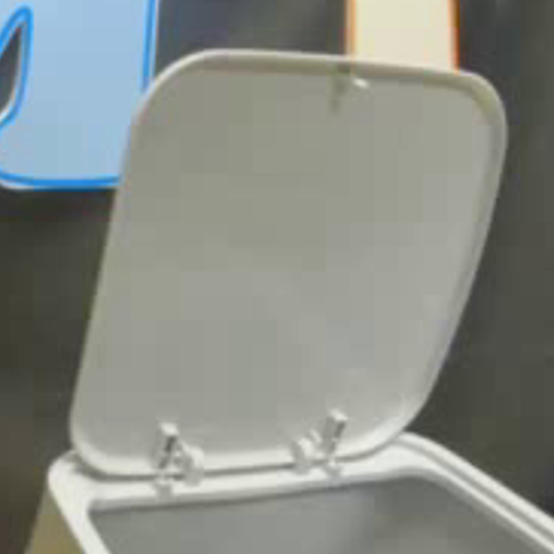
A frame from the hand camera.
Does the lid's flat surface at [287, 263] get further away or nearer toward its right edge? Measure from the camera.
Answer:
further away
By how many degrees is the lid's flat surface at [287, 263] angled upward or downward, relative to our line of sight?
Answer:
down by 21°
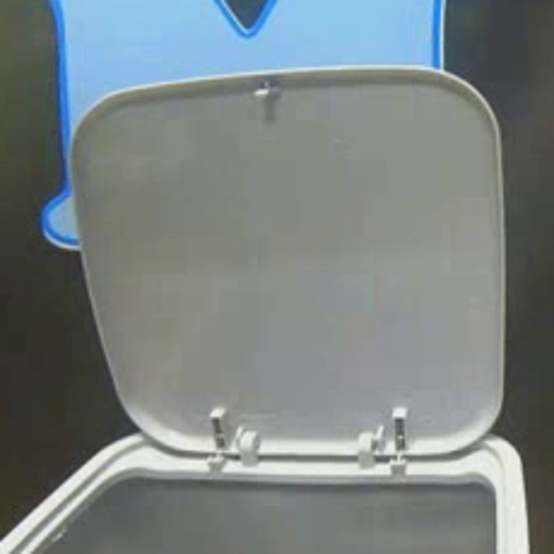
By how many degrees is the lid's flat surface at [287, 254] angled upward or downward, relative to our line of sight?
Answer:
down by 15°
